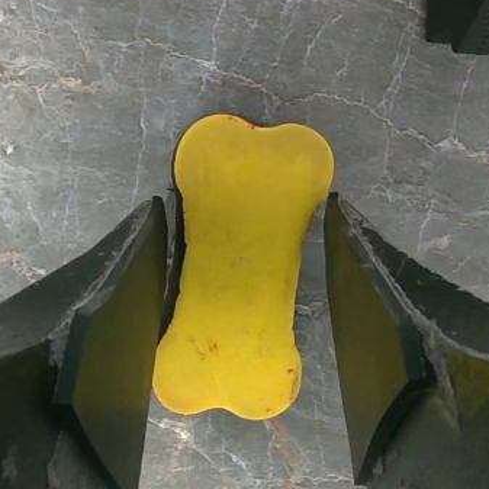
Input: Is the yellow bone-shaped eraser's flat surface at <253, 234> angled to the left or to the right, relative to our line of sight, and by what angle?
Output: 5° right.
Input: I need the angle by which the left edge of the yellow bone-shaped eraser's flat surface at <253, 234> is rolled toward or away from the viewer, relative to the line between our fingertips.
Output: 5° toward.
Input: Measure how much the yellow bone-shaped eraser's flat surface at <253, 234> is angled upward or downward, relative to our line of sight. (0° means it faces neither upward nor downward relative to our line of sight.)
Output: 11° down.
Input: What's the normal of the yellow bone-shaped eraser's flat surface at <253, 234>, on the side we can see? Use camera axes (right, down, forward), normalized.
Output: [0.08, 0.20, -0.98]
